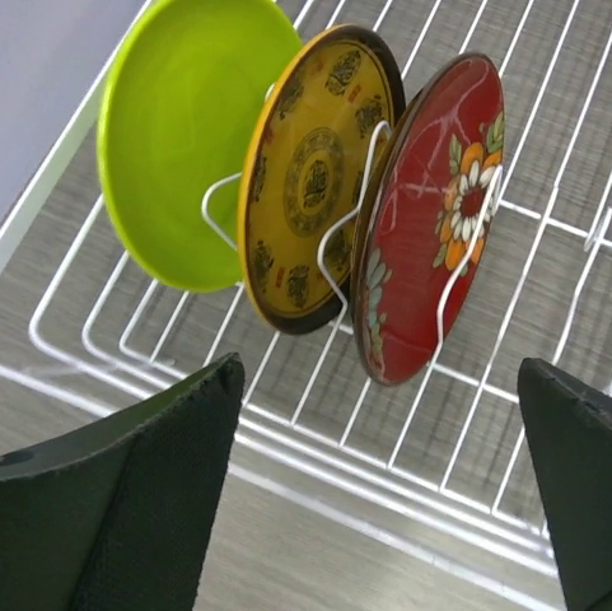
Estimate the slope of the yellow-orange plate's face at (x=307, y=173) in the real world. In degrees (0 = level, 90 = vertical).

73 deg

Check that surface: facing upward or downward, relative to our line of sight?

down

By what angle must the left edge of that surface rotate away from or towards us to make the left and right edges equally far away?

turn it away from us by 53 deg

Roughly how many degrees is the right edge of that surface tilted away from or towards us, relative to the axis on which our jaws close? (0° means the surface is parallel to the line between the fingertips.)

away by 59 deg

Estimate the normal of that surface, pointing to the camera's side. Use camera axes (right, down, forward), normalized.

[0.78, 0.35, -0.51]

